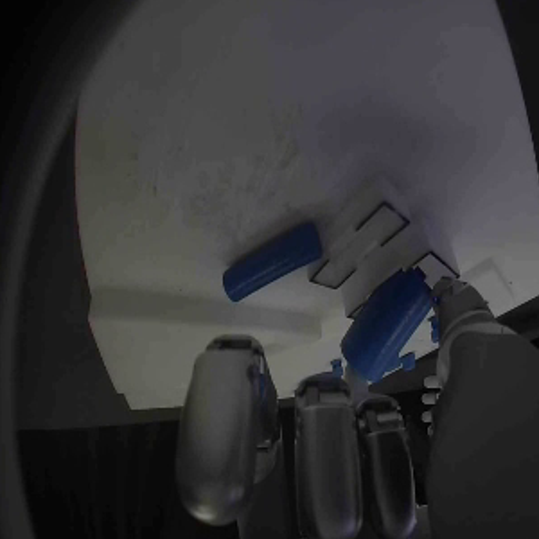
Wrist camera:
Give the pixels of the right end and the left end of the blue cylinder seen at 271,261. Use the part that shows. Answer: 319,238 and 224,288
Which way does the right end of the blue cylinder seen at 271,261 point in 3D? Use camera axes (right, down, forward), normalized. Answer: x=0.86, y=-0.34, z=-0.38
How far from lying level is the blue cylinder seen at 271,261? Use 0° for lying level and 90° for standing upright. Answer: 1 degree
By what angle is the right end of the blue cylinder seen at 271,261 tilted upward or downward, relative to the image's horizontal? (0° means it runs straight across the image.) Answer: Up by 28 degrees
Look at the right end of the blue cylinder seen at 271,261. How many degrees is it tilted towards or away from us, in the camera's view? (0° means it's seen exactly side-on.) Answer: Towards by 22 degrees
